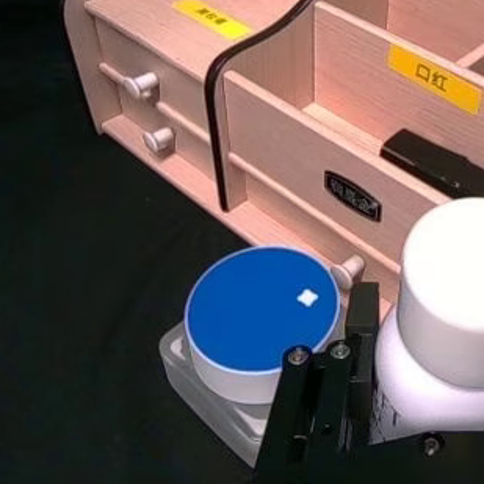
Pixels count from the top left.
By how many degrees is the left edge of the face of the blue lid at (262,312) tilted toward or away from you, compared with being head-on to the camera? 8° away from me
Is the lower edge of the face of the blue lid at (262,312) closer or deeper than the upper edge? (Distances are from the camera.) closer
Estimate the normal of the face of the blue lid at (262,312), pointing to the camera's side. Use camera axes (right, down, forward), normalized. (-0.12, -0.66, -0.74)
